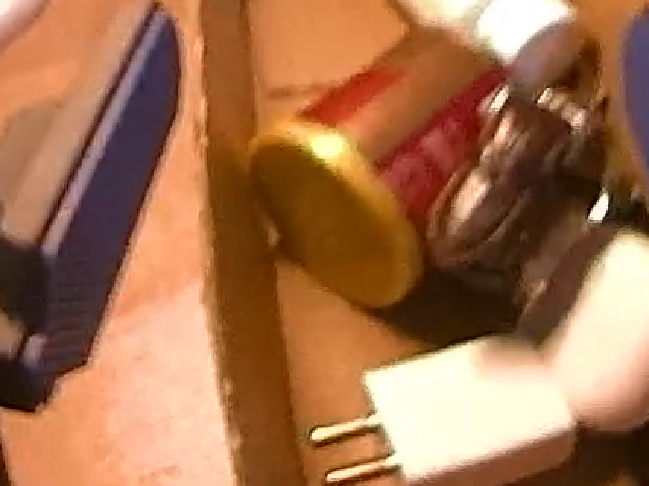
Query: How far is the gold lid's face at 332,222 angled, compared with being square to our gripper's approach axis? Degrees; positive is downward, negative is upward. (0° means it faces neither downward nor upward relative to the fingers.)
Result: 9
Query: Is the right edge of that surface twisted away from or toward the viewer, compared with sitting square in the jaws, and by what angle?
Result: toward by 40 deg
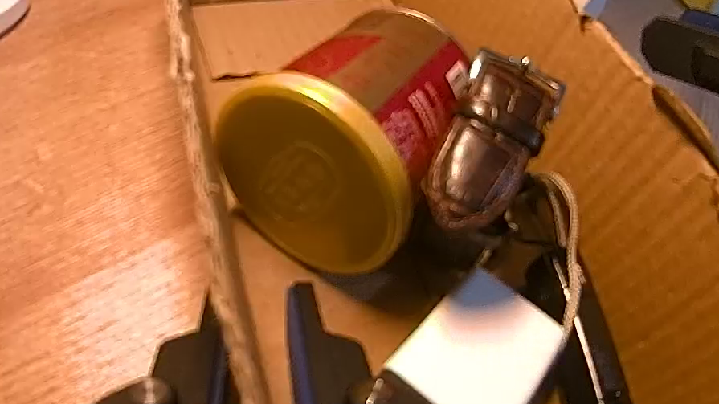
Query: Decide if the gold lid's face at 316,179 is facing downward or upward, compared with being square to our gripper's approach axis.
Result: down
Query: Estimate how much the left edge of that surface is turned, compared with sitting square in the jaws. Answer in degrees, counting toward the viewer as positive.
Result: -36
